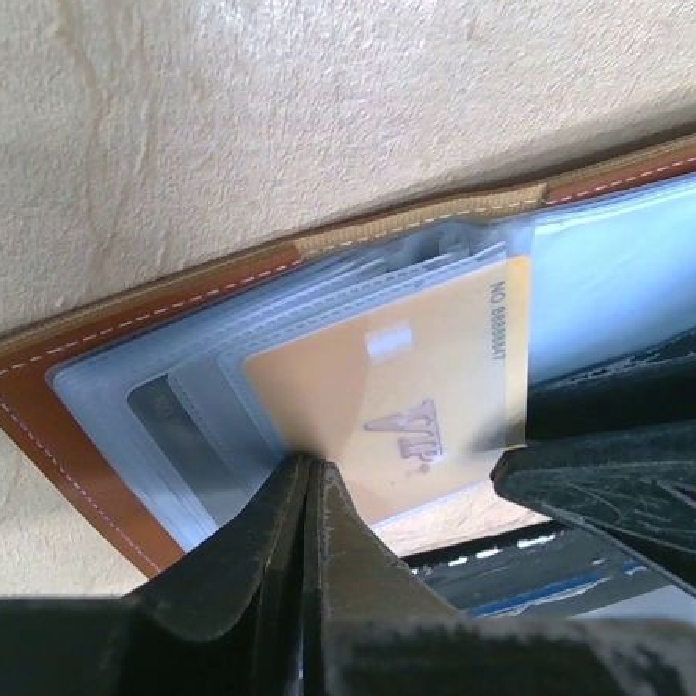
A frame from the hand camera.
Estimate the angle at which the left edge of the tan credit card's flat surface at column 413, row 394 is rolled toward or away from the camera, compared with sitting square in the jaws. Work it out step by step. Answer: Normal (right, down, forward): x=0.30, y=0.72, z=-0.62
Line between the fingertips: x=1.00, y=0.01, z=0.02
Result: toward by 17°
